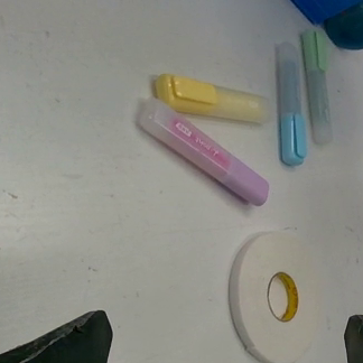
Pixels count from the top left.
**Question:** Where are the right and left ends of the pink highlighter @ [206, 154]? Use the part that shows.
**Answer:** [267, 199] and [141, 107]

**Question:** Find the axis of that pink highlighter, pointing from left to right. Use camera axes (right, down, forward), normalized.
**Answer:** x=0.77, y=0.49, z=0.42

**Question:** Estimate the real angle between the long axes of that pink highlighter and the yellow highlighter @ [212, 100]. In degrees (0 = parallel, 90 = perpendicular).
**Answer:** 33°

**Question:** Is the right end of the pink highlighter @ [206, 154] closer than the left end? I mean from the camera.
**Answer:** no

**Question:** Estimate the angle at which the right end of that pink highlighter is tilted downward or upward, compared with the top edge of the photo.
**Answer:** 36° downward

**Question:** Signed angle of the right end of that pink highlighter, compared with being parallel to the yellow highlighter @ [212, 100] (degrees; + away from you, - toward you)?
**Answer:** -21

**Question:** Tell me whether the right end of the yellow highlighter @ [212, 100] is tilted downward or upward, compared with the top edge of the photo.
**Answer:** downward

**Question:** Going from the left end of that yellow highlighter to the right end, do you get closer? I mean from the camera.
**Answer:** no

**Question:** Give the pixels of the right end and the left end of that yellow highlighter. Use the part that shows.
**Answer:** [268, 112] and [154, 89]

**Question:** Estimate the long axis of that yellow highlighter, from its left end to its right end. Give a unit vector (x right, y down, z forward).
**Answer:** x=0.72, y=-0.01, z=0.69

